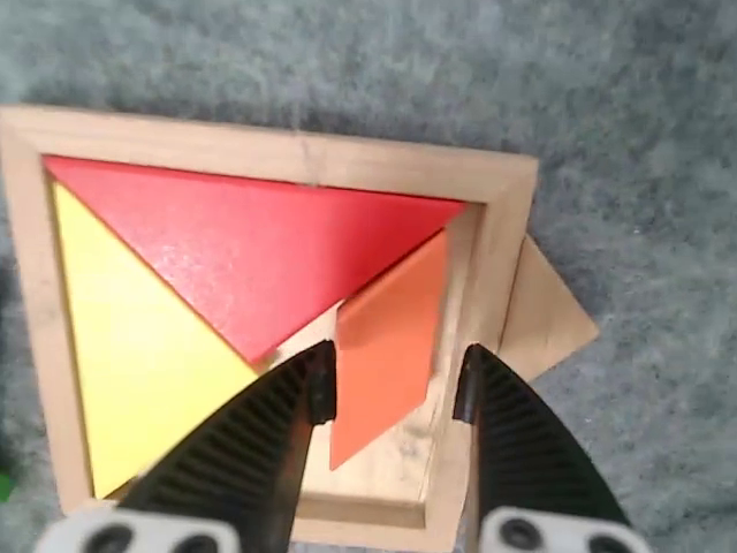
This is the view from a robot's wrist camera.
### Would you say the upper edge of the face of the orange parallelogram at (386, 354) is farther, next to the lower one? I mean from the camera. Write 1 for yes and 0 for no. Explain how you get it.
Normal (right, down, forward): x=-0.01, y=0.40, z=-0.92
Result: 0

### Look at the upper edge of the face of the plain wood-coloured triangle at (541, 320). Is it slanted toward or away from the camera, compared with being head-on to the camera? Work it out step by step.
Normal (right, down, forward): x=-0.10, y=0.37, z=-0.92
Result: Toward the camera.

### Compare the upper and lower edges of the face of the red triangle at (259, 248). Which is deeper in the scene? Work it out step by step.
Normal (right, down, forward): x=-0.05, y=0.38, z=-0.92
Result: The lower edge.

